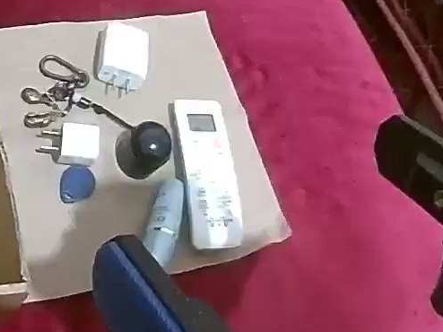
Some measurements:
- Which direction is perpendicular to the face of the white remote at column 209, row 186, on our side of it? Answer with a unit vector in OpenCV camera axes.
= x=0.41, y=-0.48, z=-0.78
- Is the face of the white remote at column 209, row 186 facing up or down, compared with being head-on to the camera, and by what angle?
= Up by 29°
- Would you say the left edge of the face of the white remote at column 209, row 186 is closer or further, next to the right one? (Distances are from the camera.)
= Closer
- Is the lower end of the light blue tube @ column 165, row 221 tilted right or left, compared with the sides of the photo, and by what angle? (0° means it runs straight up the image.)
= Left by 13°
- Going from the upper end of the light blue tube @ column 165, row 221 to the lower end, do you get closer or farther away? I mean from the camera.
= Closer
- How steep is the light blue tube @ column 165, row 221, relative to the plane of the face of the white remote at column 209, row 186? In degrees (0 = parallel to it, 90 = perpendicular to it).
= 11°
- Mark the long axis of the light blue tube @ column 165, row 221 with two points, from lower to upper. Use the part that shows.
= column 155, row 264 and column 175, row 178
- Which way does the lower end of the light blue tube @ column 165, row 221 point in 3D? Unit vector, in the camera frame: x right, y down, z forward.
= x=-0.07, y=0.70, z=-0.72
